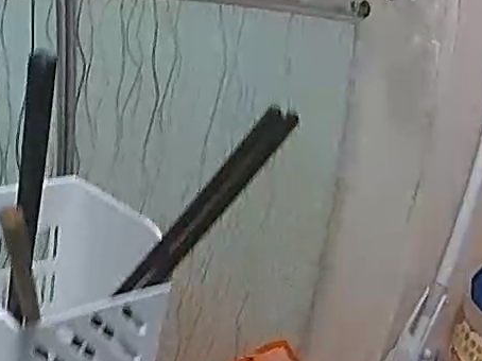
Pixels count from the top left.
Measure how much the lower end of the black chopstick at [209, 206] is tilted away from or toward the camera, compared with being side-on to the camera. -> away from the camera by 8°
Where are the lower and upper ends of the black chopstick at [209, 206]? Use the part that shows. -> [125, 302] and [288, 109]
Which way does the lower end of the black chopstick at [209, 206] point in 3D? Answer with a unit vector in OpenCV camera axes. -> [-0.66, 0.75, 0.07]
